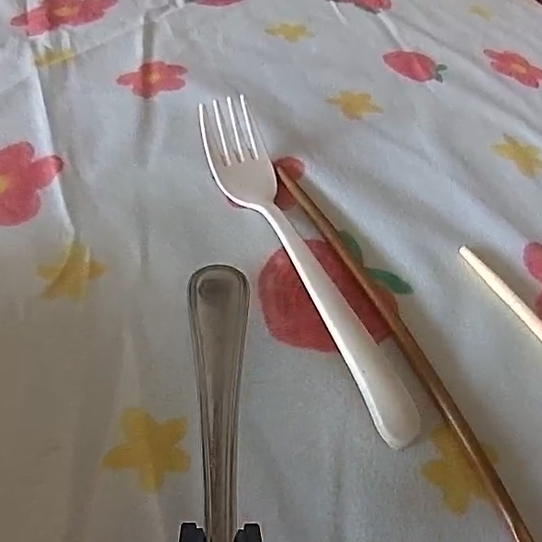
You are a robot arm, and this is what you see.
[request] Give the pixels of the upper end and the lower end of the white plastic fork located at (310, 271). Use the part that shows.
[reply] (197, 107) and (412, 443)
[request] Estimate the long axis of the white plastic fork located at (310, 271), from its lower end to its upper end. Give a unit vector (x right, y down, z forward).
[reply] (-0.41, -0.71, 0.58)
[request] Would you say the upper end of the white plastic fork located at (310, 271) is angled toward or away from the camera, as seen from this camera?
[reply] Away.
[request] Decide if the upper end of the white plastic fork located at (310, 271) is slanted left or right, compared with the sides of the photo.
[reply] Left.
